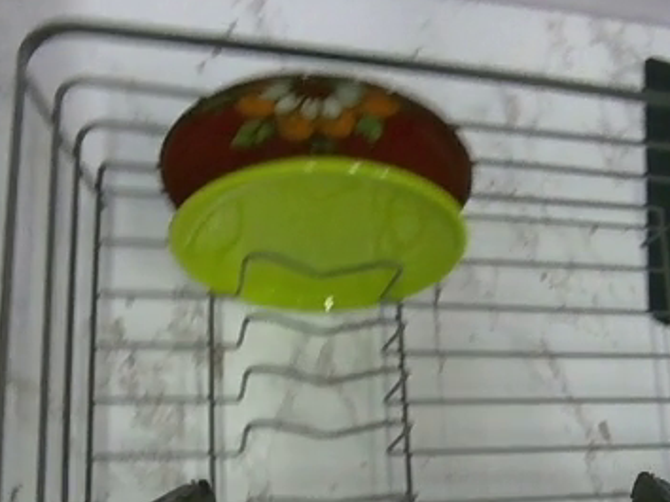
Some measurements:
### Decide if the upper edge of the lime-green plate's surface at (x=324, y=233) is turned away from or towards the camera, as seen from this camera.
towards

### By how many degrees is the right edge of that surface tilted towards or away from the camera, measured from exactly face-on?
away by 4°

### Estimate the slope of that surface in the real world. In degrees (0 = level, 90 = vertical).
80°

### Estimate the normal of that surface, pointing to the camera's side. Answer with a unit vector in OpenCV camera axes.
x=0.05, y=0.85, z=-0.53

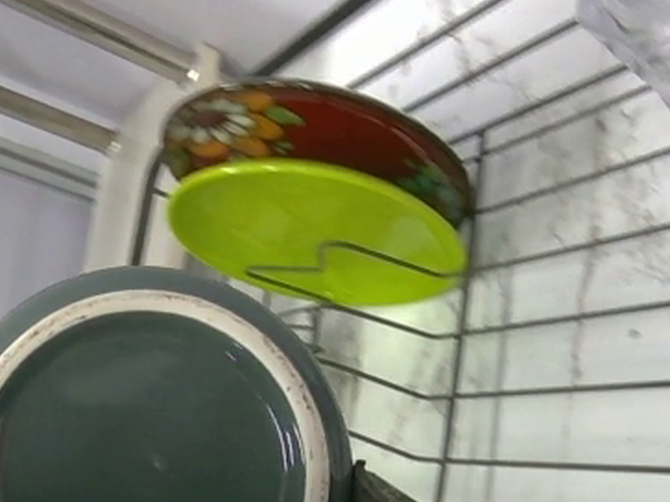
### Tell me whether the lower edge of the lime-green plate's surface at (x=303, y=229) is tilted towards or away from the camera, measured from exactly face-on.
away

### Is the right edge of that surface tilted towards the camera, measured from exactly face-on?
yes

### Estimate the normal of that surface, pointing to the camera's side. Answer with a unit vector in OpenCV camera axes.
x=-0.22, y=0.86, z=-0.46

